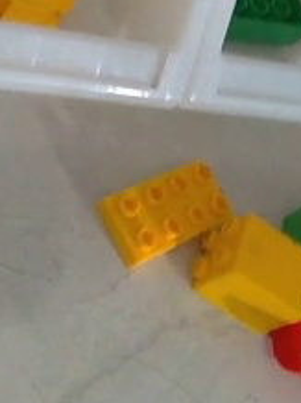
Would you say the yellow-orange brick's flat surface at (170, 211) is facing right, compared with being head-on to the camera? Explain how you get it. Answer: Normal (right, down, forward): [0.49, -0.37, -0.79]
Result: yes
